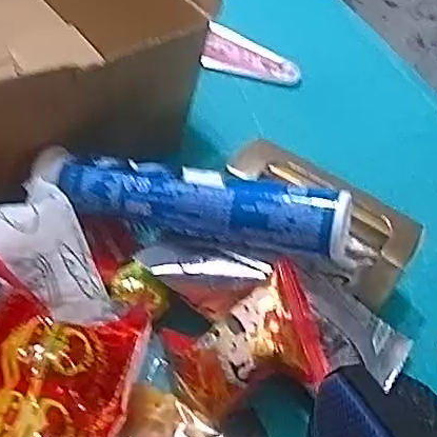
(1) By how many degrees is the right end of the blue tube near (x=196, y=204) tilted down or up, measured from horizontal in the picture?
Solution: Down by 10°.
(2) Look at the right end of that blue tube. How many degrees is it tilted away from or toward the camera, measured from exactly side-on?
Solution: Toward by 20°.
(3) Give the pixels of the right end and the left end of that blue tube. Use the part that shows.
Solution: (x=358, y=232) and (x=33, y=175)
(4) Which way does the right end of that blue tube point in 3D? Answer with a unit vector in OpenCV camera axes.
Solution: [0.94, 0.17, -0.29]
